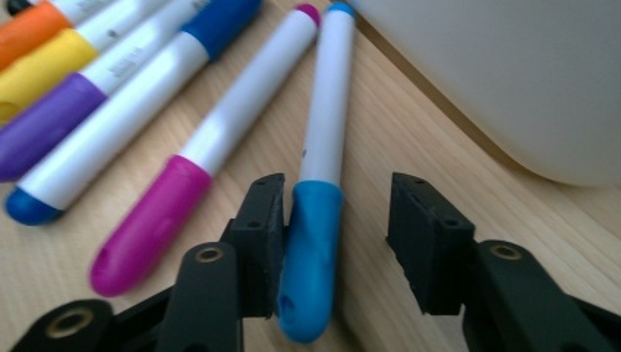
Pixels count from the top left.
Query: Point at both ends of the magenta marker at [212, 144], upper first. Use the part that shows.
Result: [314, 8] and [101, 294]
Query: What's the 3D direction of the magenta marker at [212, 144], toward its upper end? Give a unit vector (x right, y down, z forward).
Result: x=0.47, y=-0.81, z=0.36
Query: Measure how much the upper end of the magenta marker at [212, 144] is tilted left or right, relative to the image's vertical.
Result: Right by 37°
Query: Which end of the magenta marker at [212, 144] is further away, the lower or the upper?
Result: The upper end
